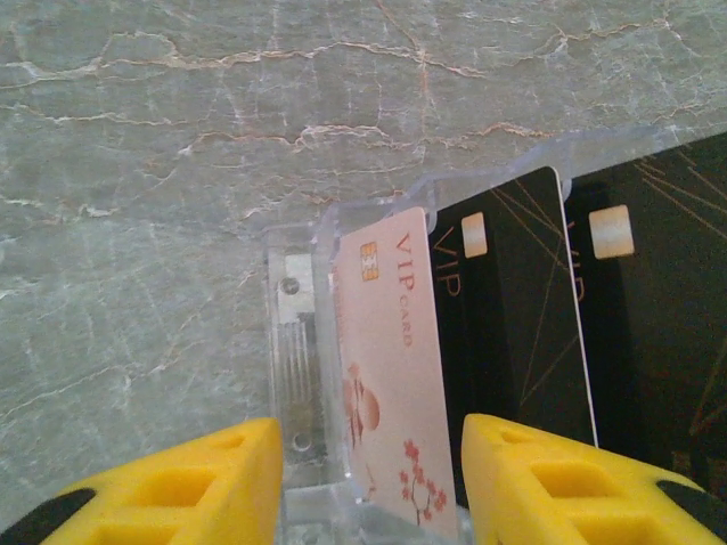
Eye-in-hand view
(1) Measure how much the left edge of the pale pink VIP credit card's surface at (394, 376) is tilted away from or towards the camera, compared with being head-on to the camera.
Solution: 56° away
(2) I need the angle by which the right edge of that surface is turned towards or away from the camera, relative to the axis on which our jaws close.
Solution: 58° towards
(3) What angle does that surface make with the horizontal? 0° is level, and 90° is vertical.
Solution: 63°
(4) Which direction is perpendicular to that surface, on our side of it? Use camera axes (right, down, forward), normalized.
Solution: [-0.86, 0.06, -0.52]
